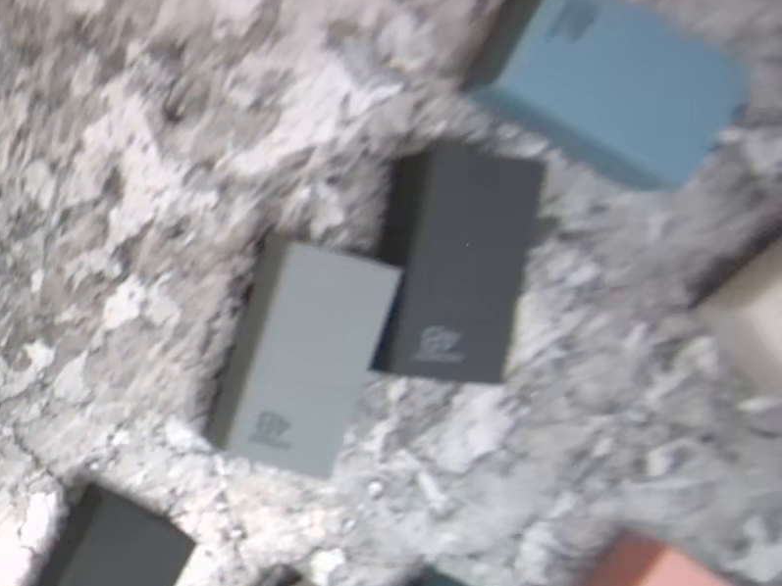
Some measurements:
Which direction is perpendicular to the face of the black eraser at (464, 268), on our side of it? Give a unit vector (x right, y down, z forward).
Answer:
(0.62, 0.06, -0.78)
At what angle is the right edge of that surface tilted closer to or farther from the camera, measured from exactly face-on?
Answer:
42 degrees farther
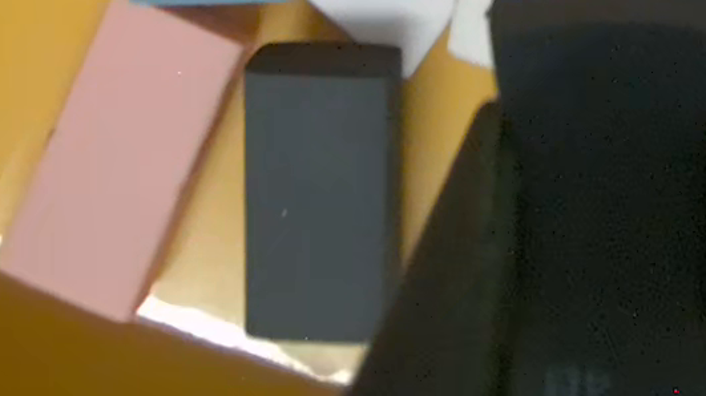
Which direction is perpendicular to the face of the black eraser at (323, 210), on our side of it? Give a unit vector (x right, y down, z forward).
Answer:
(-0.23, 0.47, -0.85)
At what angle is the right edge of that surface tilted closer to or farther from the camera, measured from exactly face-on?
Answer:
17 degrees closer
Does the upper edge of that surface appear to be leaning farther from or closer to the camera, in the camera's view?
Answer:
Closer
